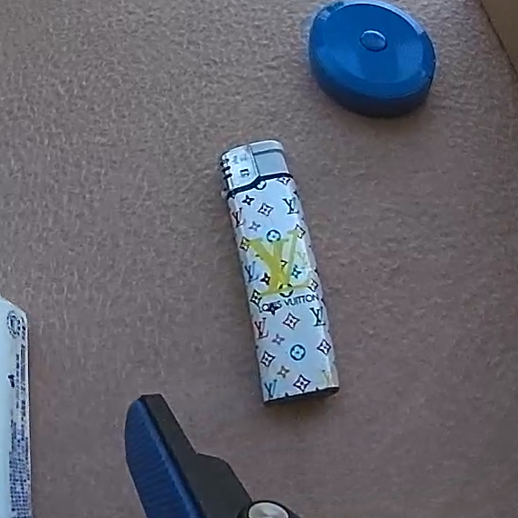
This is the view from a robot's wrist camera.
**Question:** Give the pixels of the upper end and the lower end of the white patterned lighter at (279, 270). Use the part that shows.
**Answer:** (251, 142) and (296, 399)

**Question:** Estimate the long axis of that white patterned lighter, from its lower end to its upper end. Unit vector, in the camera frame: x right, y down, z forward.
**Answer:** [-0.16, -0.92, 0.37]

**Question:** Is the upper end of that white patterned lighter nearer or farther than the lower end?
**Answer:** Farther.

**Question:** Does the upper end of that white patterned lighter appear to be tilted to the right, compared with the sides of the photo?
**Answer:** Nope.

